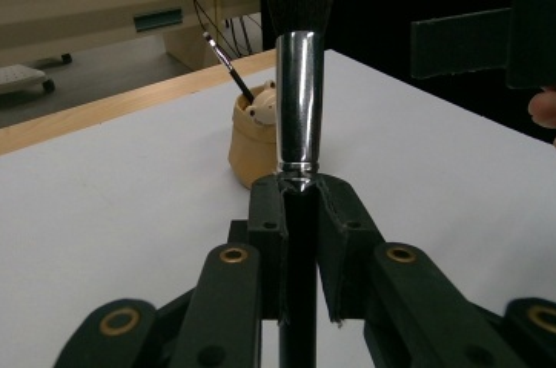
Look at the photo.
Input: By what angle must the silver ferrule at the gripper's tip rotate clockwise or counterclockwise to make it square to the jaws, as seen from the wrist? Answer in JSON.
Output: {"turn": "counterclockwise", "degrees": 1}
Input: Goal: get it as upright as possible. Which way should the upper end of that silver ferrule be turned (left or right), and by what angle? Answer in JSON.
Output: {"turn": "right", "degrees": 5}
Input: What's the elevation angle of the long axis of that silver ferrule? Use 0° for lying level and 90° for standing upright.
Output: 54 deg.
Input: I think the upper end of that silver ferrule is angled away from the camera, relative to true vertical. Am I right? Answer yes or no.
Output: Yes.
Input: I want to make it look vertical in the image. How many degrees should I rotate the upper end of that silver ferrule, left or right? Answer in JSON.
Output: {"turn": "left", "degrees": 2}
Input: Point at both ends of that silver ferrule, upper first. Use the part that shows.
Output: 302,31 and 297,175
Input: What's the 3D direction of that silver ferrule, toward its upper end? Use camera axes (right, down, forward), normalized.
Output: (0.03, -0.99, -0.12)
